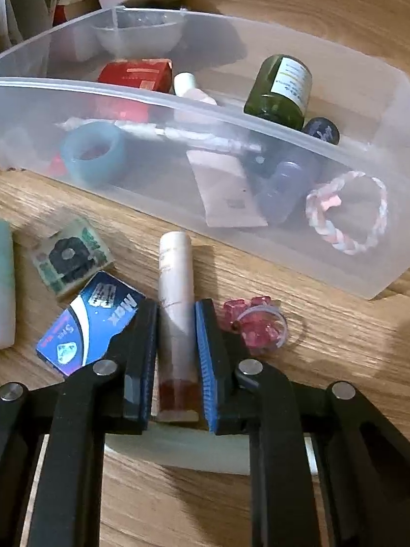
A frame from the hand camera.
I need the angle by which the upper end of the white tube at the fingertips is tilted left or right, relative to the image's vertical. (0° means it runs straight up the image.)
Left by 2 deg
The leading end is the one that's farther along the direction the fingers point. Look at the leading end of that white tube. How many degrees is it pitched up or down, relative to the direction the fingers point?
Up by 39 deg
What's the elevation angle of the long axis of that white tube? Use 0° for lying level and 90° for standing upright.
1 deg
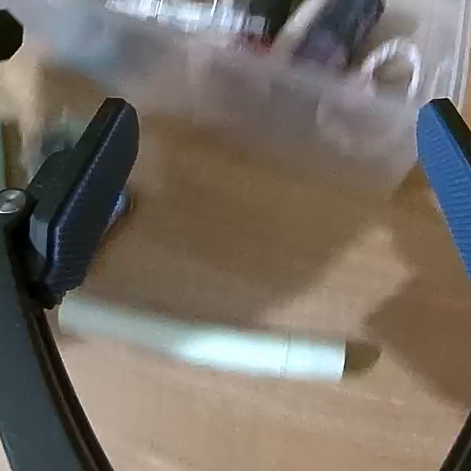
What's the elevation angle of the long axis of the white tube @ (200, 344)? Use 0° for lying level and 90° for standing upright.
1 deg
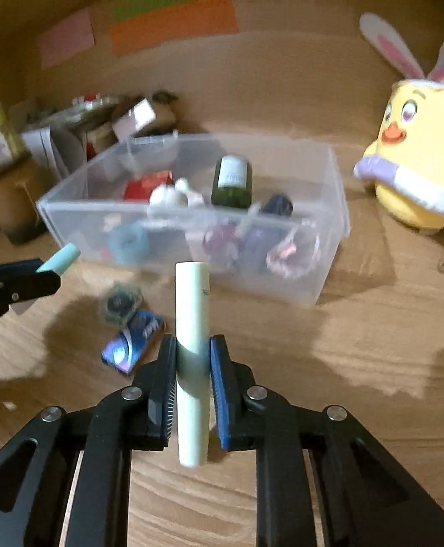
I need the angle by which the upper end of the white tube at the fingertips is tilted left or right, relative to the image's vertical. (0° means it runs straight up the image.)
0 deg
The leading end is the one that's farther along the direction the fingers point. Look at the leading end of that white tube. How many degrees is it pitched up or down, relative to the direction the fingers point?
Up by 75 deg
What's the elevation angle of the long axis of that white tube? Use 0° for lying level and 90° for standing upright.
43 deg
